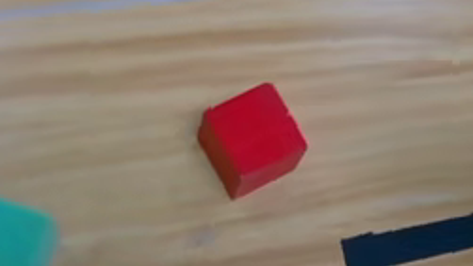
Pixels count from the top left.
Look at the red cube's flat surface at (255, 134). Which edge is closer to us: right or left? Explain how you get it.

Normal (right, down, forward): [0.12, -0.36, -0.93]
Result: The left edge

